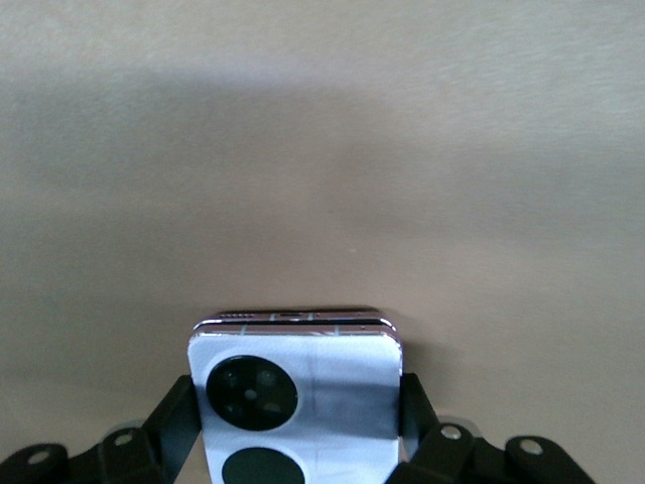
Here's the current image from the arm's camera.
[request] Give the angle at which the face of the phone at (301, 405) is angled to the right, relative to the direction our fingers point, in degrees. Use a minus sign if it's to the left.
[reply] -3
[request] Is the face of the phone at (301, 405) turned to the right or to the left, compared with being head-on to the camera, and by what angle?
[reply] to the left by 6°
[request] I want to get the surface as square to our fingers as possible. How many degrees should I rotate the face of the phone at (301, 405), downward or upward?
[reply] turn it upward by 9°
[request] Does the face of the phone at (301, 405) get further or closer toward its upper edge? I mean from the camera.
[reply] closer
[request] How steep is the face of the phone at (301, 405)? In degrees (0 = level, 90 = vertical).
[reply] 4°
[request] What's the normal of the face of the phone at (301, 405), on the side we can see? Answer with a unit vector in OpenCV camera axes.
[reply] [-0.04, 0.26, -0.96]
